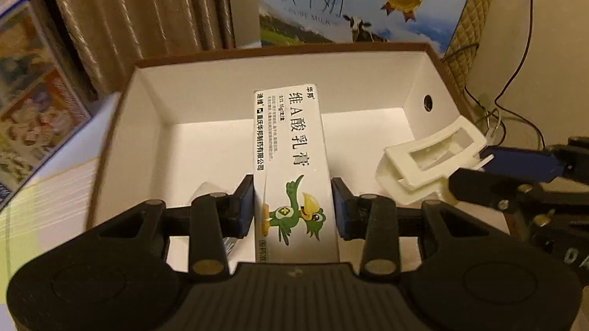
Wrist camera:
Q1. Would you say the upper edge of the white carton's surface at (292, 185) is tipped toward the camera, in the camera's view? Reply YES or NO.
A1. NO

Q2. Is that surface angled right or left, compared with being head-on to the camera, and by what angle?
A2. Left by 6°

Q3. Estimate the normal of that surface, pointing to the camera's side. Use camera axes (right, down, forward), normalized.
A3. x=-0.10, y=-0.45, z=-0.89

